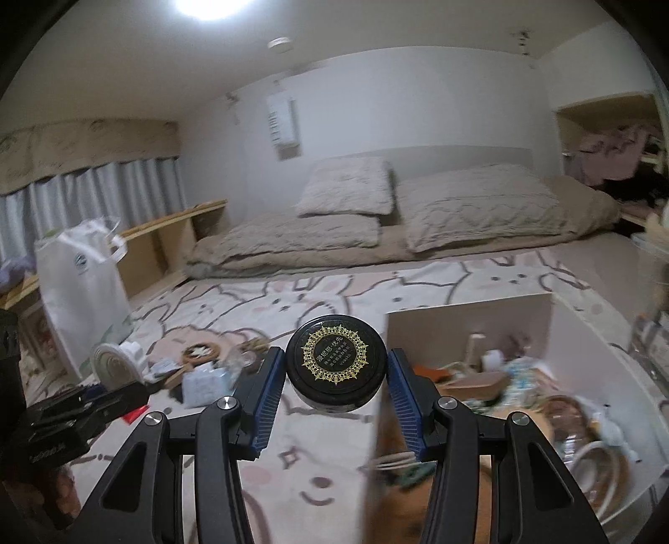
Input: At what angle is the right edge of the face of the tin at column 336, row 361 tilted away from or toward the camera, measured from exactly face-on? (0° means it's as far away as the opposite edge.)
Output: 1° toward.
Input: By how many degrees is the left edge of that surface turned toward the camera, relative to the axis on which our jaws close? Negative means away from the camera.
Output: -1
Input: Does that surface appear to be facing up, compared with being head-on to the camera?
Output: Yep.
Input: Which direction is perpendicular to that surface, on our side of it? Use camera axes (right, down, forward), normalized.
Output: (-0.01, -0.73, -0.68)
